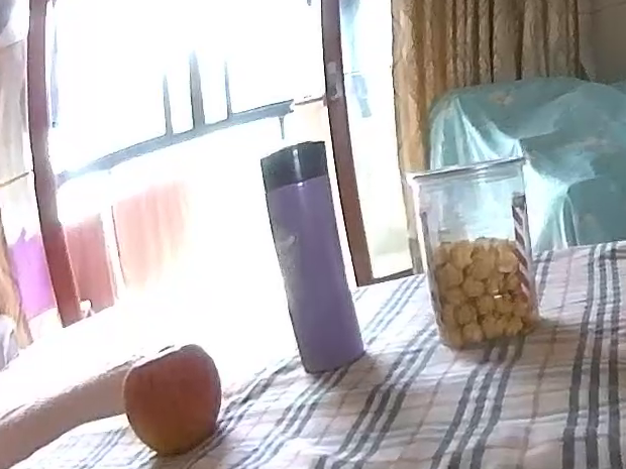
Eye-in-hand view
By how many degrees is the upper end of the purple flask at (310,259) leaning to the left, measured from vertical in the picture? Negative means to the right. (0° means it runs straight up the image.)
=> 10
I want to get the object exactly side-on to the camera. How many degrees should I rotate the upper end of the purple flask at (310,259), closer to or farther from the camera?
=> Turn it farther from the camera by 4 degrees.
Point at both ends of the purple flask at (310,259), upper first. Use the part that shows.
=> (293,144) and (335,373)
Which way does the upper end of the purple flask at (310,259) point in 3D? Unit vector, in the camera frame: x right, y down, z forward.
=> [-0.20, -0.98, -0.04]
